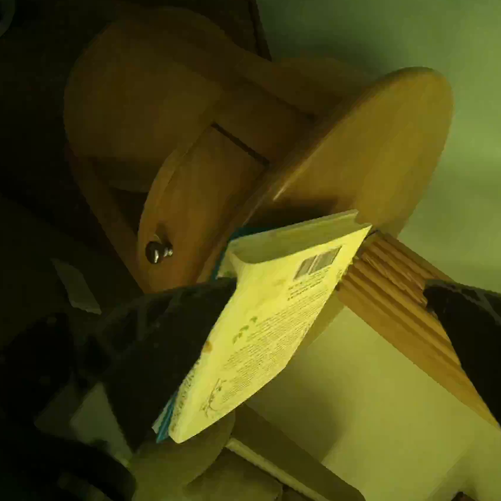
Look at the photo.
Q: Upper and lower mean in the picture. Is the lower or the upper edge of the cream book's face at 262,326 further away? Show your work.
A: Normal (right, down, forward): [0.60, 0.61, -0.51]
Result: lower
